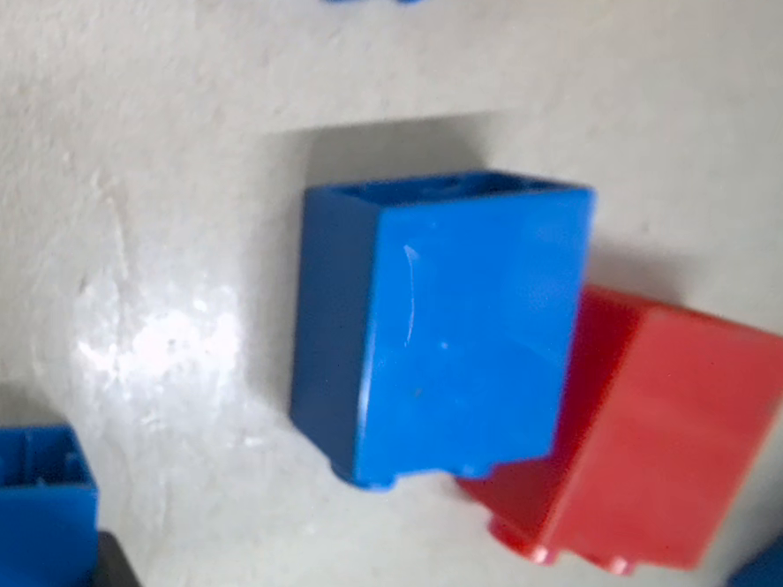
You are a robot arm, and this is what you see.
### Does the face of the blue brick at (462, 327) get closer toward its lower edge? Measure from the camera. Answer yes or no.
No.

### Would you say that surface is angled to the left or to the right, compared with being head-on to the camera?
Right.

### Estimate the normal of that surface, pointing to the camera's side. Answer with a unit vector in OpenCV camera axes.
(0.61, 0.32, -0.72)

